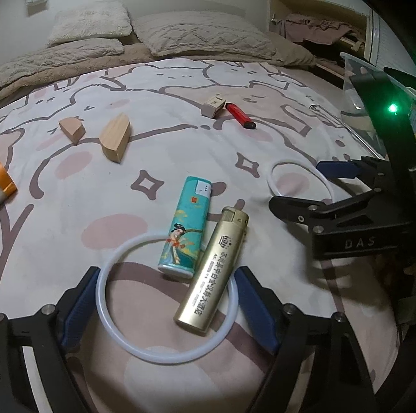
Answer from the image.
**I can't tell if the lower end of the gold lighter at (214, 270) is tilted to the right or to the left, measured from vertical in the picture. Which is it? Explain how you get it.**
Ends: lower (188, 330); upper (236, 209)
Result: left

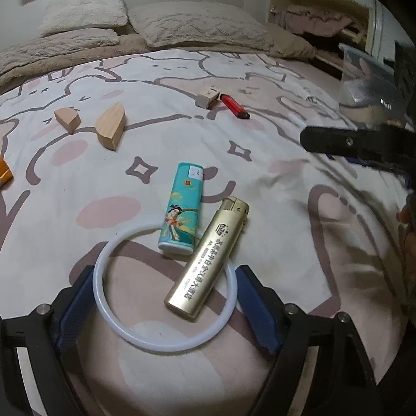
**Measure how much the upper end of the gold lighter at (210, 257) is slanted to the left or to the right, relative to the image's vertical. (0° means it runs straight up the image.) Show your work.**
Ends: upper (239, 199); lower (177, 314)
Result: 28° right

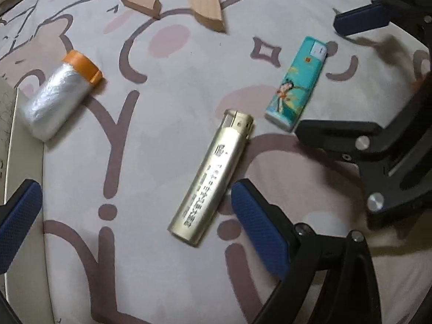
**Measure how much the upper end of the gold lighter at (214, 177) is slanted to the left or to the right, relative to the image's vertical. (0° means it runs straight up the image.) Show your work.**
Ends: upper (241, 110); lower (181, 241)
Result: 24° right

